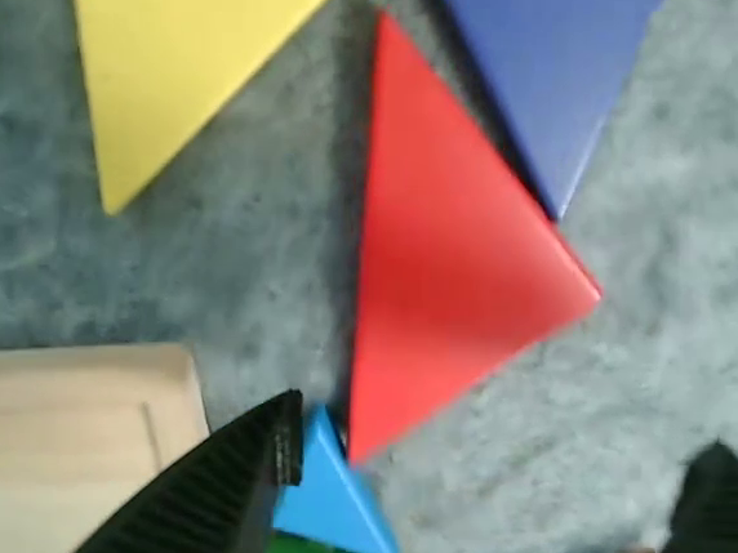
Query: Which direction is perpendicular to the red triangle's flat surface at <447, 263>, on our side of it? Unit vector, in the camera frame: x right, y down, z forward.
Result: (0.02, 0.41, -0.91)
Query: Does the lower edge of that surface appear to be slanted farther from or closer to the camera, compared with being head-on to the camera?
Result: Farther from the camera.
